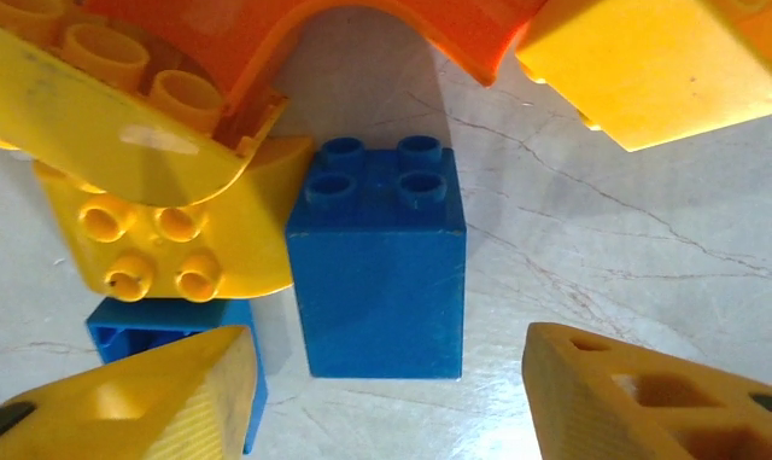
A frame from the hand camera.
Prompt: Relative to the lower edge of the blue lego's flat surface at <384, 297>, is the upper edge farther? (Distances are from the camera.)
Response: nope

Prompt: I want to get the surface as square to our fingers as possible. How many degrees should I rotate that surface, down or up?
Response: turn it 1 deg up

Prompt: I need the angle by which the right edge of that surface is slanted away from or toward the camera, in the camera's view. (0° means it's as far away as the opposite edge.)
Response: 6 deg toward the camera

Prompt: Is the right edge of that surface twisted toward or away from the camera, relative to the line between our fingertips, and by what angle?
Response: 5 deg toward the camera

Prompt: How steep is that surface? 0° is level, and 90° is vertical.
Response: 2 deg

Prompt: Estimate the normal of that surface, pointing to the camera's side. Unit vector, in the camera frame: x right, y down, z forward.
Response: x=-0.08, y=0.56, z=-0.83

